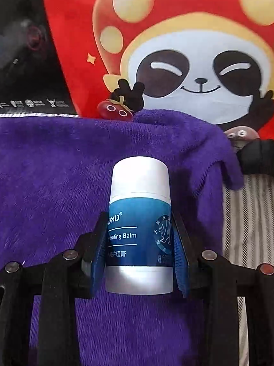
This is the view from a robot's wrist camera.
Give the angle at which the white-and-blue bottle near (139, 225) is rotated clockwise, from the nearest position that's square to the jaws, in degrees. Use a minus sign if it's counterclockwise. 1
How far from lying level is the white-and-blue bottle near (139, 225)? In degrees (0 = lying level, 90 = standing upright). 3 degrees
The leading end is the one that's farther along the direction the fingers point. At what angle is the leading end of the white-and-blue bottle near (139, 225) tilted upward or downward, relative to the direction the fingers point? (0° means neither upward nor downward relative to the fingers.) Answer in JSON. {"direction": "up", "degrees": 46}
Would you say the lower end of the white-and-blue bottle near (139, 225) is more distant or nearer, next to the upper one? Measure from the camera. nearer
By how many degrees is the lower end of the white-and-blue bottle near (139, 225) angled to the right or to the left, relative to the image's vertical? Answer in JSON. {"direction": "left", "degrees": 1}
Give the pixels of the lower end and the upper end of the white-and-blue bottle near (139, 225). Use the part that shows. (137, 294) and (140, 156)
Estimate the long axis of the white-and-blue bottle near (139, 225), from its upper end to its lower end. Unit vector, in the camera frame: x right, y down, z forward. x=-0.02, y=0.91, z=-0.41
